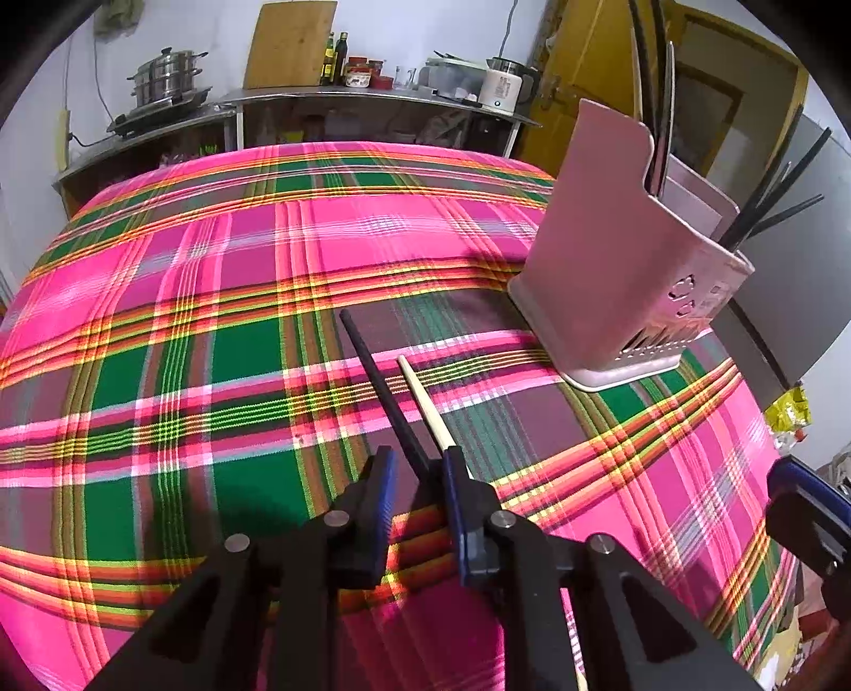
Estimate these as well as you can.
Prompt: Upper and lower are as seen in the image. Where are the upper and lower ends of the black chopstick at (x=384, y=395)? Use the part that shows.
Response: (x=342, y=309) and (x=429, y=479)

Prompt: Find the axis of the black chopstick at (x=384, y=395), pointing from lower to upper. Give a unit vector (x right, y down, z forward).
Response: (-0.46, -0.72, 0.51)

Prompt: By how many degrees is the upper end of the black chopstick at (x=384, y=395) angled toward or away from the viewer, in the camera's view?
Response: away by 29°

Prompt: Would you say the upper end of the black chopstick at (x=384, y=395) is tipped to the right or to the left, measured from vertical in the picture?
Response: left

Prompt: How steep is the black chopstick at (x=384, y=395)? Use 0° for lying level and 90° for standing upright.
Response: 1°

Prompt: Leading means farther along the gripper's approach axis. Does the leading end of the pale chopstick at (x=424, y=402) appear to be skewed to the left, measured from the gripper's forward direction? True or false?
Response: true

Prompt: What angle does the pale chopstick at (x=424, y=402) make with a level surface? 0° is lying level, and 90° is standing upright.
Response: 5°

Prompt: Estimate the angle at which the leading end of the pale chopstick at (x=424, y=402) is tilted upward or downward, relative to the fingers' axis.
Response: up by 38°

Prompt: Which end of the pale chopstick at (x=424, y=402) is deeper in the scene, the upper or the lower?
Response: upper

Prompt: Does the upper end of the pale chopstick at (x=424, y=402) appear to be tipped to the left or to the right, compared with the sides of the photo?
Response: left

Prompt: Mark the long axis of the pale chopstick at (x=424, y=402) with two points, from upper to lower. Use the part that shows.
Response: (x=399, y=356) and (x=448, y=449)

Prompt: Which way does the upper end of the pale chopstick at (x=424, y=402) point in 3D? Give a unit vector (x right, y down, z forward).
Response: (-0.41, -0.69, 0.60)

